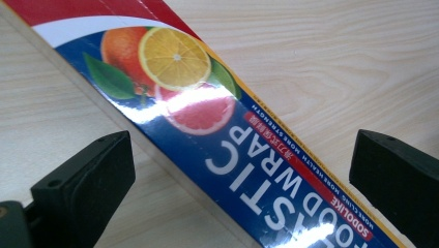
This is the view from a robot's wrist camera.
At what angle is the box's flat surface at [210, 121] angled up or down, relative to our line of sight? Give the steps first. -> Normal (right, down, forward): (0.28, -0.20, -0.94)
Result: Up by 13°.
